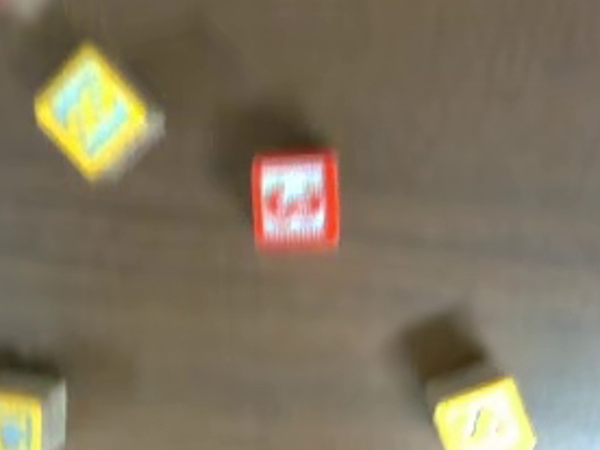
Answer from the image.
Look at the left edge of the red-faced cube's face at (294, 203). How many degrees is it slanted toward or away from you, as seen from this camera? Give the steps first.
Normal (right, down, forward): x=-0.05, y=0.10, z=-0.99
Result: away from me by 3°
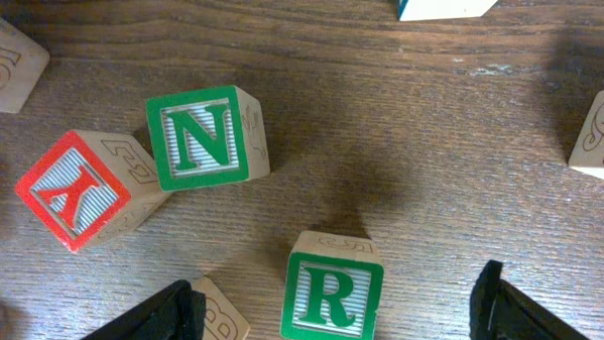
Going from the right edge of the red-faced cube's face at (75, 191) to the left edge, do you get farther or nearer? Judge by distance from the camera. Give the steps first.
Normal (right, down, forward): x=-0.11, y=0.06, z=-0.99
Result: farther
